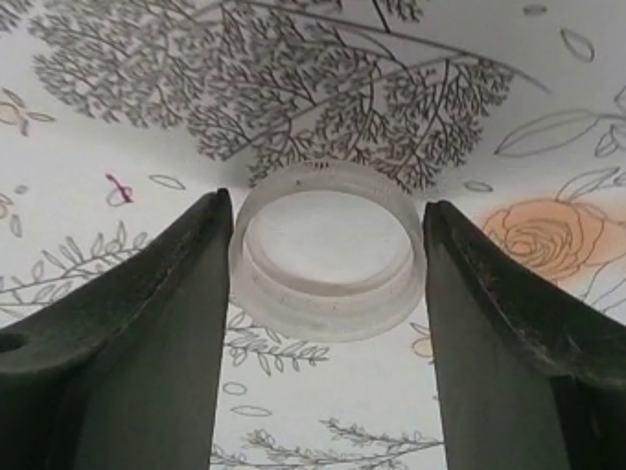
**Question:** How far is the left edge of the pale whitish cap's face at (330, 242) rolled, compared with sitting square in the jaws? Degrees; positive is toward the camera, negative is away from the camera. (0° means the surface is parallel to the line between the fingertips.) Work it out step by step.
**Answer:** Normal (right, down, forward): (-0.05, 0.65, -0.76)
Line between the fingertips: (1.00, 0.01, -0.03)
Result: -1

